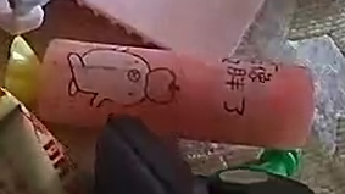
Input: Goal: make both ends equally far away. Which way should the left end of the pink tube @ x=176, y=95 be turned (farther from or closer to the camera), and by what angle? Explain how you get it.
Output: Ends: left x=39, y=71; right x=313, y=118
Axis, right to left (right, down, forward): [-0.98, -0.18, -0.05]
Result: turn it farther from the camera by 3 deg
